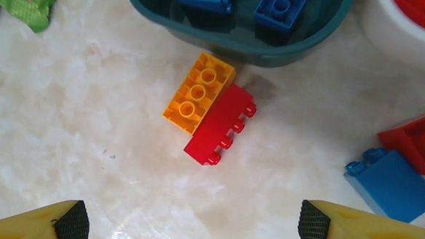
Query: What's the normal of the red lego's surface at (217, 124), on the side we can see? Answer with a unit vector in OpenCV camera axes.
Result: [-0.16, -0.13, -0.98]
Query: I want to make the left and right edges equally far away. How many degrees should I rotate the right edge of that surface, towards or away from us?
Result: turn it 8° away from us
